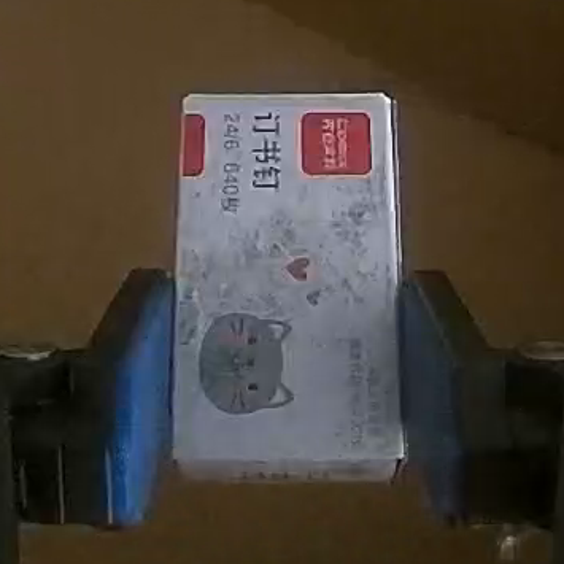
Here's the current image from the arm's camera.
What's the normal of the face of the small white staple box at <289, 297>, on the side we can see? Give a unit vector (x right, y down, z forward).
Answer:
[-0.01, -0.31, -0.95]
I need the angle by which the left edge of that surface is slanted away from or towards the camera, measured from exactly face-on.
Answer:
0 degrees.
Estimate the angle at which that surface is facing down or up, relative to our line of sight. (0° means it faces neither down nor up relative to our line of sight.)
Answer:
Up by 17 degrees.
